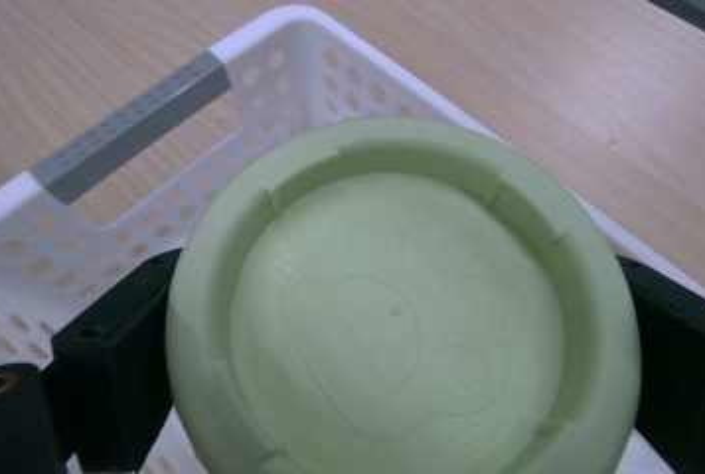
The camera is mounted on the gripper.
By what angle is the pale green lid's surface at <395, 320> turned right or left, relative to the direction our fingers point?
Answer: 0 degrees
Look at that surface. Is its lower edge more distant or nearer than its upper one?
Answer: Nearer
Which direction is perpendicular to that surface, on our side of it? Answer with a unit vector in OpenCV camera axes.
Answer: (0.03, -0.40, -0.92)
